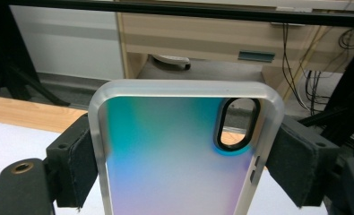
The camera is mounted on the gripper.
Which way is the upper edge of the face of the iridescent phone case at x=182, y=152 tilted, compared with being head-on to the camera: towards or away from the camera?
towards the camera
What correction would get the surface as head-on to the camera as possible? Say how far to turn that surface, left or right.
turn it left by 11°
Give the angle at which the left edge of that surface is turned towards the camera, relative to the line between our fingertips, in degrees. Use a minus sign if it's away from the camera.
4
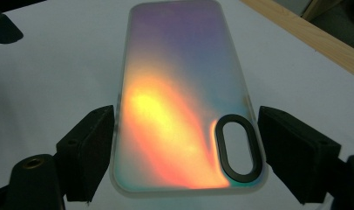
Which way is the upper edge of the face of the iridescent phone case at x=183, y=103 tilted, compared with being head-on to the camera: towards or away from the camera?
away from the camera
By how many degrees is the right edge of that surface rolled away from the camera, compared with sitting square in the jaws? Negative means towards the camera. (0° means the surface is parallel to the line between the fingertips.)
-3
